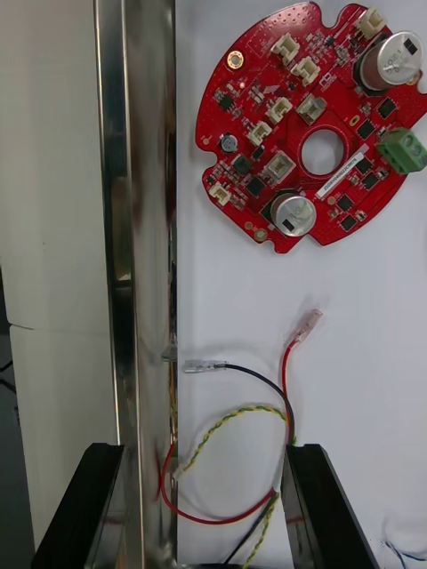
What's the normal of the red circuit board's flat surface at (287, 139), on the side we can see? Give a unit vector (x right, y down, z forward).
x=0.04, y=0.36, z=-0.93
